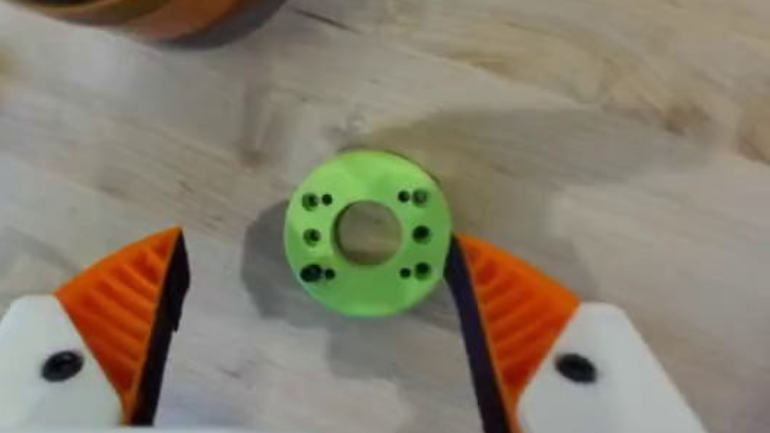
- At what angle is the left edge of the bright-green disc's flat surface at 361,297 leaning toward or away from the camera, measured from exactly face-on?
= away from the camera by 4 degrees
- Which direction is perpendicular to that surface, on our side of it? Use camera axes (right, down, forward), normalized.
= [-0.02, 0.06, -1.00]
